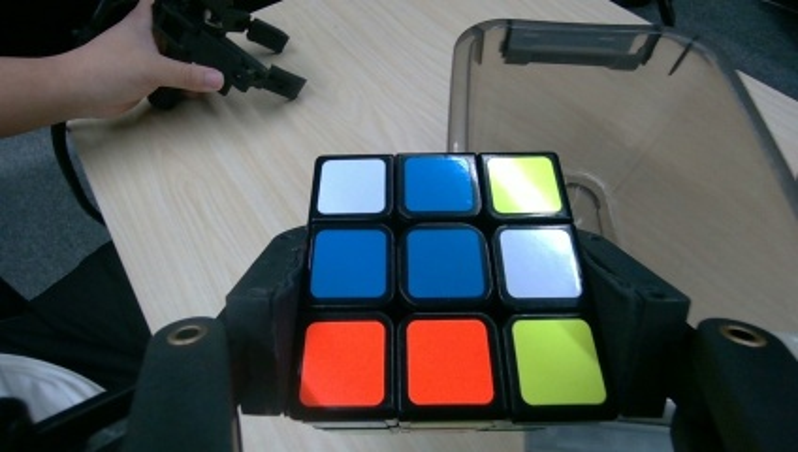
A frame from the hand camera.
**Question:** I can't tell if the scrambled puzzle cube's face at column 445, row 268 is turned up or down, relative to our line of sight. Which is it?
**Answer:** Up

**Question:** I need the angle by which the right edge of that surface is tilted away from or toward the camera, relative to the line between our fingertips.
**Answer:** 2° toward the camera

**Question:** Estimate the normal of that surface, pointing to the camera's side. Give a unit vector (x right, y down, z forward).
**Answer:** x=-0.02, y=-0.52, z=-0.85

